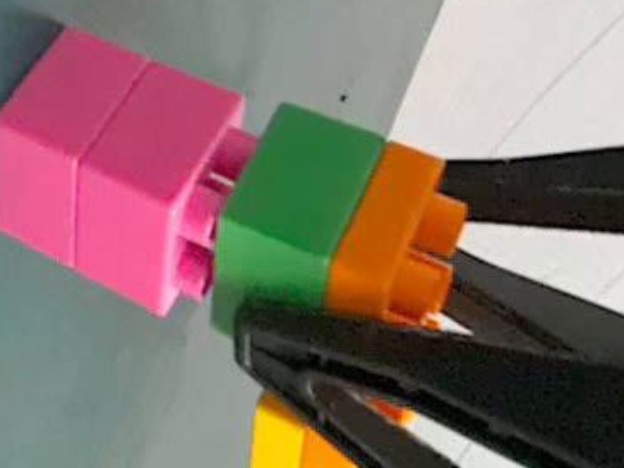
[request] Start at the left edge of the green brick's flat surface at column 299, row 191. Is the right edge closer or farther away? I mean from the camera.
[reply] Farther away
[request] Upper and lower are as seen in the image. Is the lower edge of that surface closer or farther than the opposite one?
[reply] Closer
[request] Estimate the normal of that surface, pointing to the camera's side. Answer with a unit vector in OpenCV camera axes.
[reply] x=0.30, y=-0.46, z=-0.84
